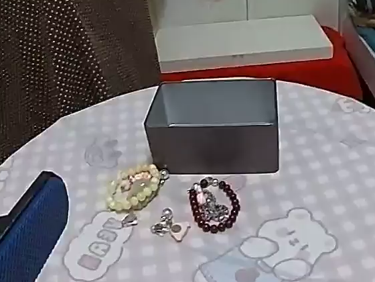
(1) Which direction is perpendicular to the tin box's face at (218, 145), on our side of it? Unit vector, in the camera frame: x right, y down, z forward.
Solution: x=-0.15, y=0.61, z=-0.78
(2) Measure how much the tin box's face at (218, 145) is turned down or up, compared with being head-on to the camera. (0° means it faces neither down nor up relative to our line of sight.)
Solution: Down by 38 deg.
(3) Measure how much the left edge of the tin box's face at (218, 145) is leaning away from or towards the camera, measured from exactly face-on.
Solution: Away from the camera by 7 deg.
